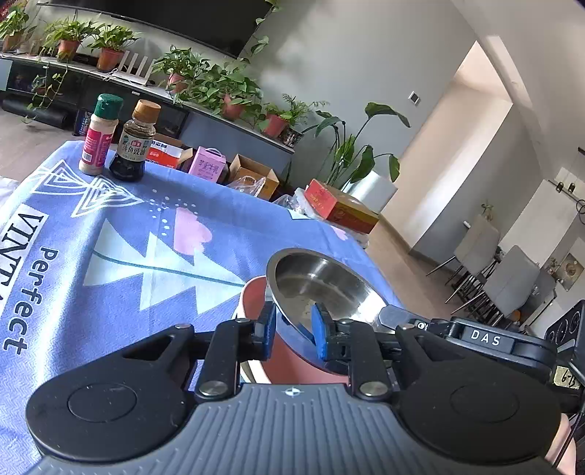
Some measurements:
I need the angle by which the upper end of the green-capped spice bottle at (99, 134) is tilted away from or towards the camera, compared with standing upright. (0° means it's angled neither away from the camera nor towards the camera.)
away from the camera by 1 degree
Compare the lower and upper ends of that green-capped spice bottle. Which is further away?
the lower end
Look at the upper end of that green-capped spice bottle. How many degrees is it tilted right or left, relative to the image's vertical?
right by 14 degrees
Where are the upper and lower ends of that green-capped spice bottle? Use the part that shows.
(111, 93) and (90, 175)
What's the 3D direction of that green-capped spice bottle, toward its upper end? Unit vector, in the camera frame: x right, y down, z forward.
[0.48, -0.77, -0.42]
